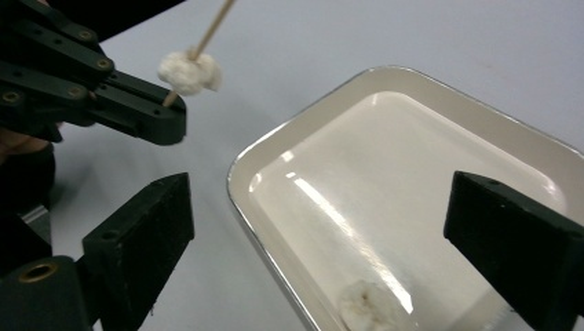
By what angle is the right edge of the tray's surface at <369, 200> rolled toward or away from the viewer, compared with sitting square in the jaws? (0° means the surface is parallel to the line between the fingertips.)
14 degrees toward the viewer
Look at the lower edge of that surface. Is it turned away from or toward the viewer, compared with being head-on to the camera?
toward the viewer
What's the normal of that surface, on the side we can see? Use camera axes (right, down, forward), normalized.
[-0.24, -0.59, -0.77]
